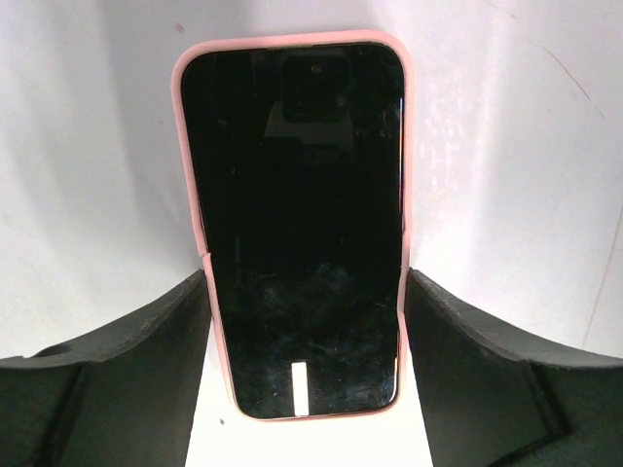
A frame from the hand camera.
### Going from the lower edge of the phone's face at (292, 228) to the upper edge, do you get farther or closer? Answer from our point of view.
Closer.

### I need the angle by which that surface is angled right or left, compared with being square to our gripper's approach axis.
2 degrees right.

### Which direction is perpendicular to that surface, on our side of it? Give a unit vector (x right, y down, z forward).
(0.03, 0.34, -0.94)

